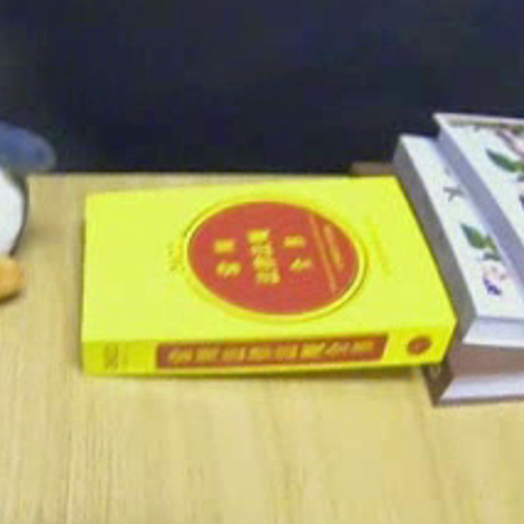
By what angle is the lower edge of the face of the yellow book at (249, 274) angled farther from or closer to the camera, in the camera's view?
48° closer to the camera.
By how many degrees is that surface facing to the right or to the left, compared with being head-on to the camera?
5° to the right.
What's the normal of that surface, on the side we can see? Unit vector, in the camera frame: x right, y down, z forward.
(0.06, -0.75, -0.66)
